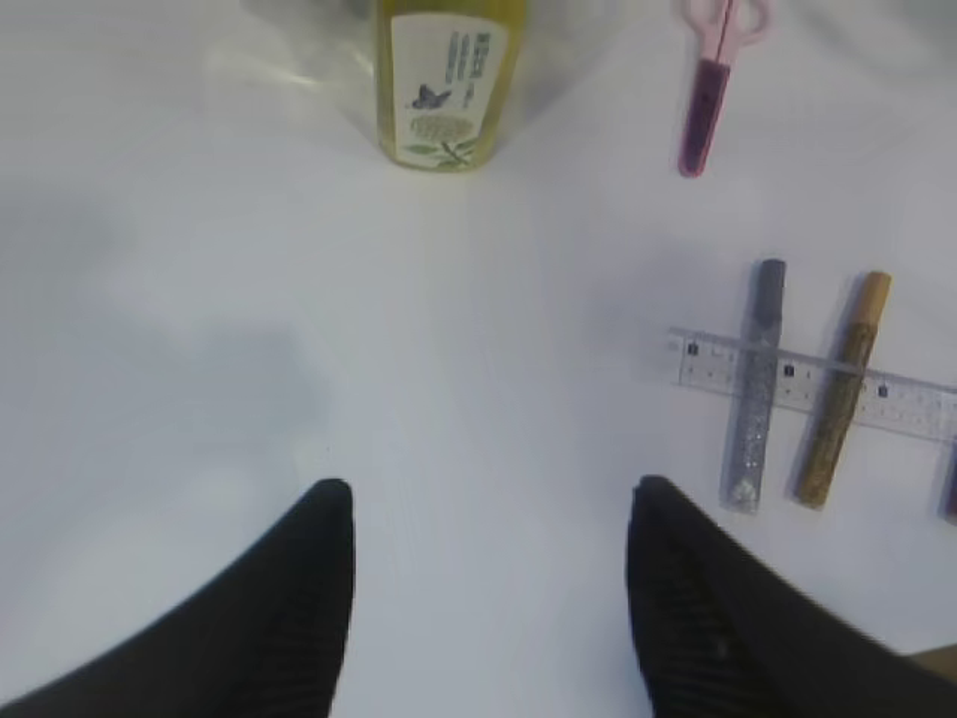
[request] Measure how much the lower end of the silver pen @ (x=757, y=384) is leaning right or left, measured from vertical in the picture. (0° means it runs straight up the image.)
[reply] Left by 8°
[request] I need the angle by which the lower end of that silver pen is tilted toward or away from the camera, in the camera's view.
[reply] Toward by 15°
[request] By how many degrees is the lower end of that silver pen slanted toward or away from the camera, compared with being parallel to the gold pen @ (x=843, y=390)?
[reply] Away by 3°
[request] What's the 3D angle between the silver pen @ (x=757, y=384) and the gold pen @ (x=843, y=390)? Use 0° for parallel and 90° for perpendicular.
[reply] 11°
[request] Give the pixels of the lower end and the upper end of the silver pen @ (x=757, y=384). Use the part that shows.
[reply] (x=739, y=511) and (x=775, y=259)
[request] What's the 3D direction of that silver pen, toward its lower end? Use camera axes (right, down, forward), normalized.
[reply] x=-0.23, y=0.95, z=-0.22
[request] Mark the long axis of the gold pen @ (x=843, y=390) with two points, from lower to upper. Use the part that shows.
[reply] (x=806, y=505) and (x=882, y=272)
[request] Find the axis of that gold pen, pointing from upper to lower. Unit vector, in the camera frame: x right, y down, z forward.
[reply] x=-0.41, y=0.89, z=-0.20
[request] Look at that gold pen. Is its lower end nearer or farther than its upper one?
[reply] Nearer
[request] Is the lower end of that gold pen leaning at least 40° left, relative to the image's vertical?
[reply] No
